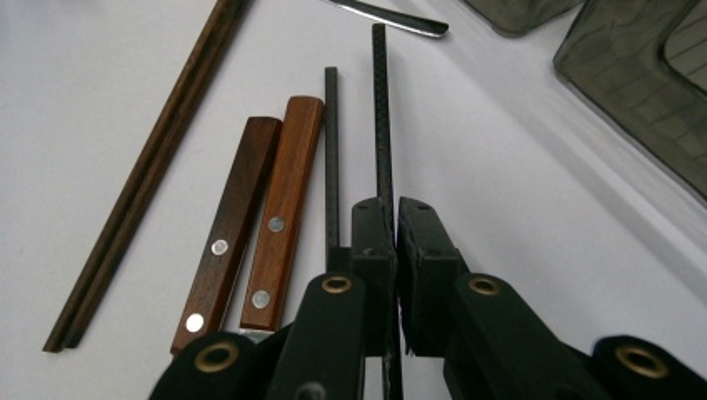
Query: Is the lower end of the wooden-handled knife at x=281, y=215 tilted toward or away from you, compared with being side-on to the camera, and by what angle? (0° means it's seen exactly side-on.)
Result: 22 degrees toward me
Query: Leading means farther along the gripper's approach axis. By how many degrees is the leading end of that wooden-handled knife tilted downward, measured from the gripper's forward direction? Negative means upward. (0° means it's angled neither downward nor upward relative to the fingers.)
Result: -48
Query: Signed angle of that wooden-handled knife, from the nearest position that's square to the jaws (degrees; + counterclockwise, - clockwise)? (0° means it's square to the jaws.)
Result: -9
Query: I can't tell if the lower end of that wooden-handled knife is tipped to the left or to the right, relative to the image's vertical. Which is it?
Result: to the left
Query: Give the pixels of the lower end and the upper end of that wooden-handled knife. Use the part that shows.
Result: x=255, y=340 and x=307, y=96
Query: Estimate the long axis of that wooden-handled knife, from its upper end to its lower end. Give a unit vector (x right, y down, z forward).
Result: [-0.11, 0.91, -0.41]
